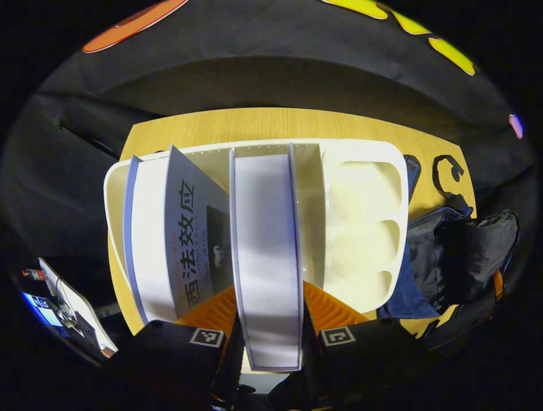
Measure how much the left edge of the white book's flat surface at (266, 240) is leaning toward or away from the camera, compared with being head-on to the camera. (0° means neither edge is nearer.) away by 3 degrees
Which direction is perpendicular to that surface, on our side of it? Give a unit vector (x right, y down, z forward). [-0.02, -0.14, -0.99]
